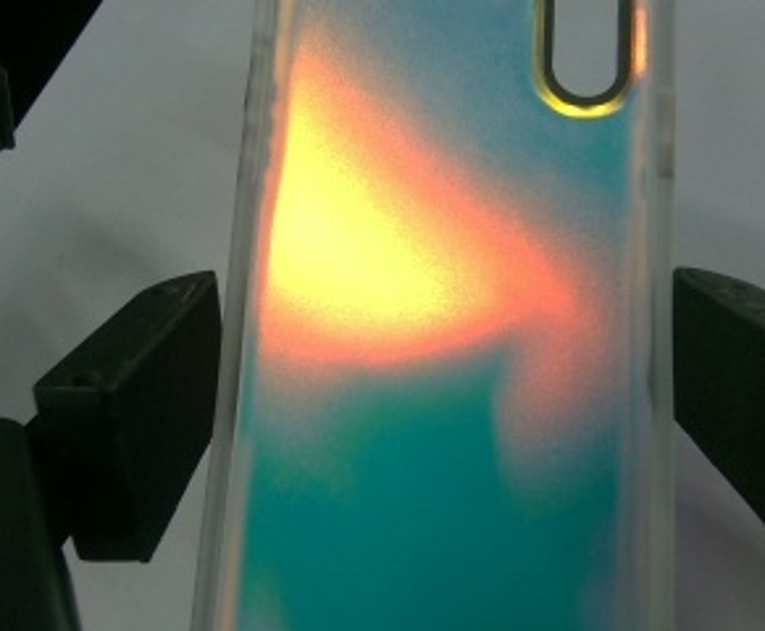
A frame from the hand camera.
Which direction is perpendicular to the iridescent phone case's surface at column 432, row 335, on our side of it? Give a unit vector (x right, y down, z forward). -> (-0.03, -0.11, -0.99)
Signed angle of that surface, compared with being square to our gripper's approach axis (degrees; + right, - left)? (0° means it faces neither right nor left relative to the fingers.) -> 0
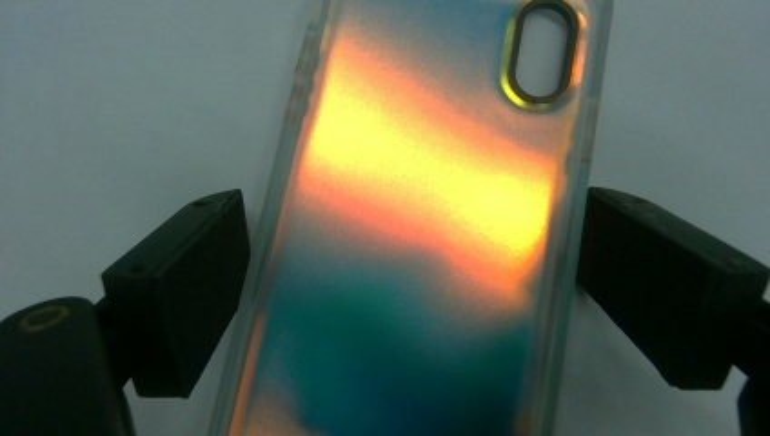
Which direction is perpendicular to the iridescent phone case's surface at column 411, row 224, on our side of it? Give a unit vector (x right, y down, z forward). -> (0.04, -0.26, -0.96)
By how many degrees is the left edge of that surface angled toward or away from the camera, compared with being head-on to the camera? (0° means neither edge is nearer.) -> 6° toward
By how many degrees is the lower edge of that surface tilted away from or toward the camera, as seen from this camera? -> 14° toward
